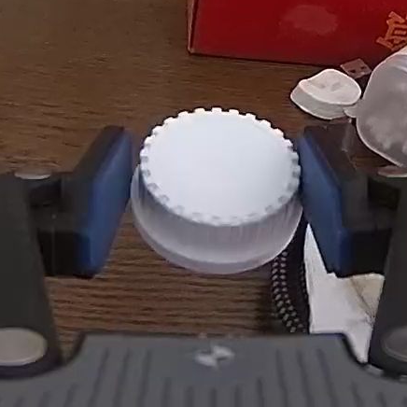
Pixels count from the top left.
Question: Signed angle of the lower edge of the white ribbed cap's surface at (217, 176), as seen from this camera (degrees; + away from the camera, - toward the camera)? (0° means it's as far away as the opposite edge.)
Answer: -37

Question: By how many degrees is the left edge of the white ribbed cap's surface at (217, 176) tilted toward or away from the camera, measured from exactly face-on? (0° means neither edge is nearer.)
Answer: 2 deg away.

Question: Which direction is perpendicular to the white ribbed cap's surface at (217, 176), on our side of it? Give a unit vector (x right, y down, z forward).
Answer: x=-0.04, y=-0.57, z=-0.82

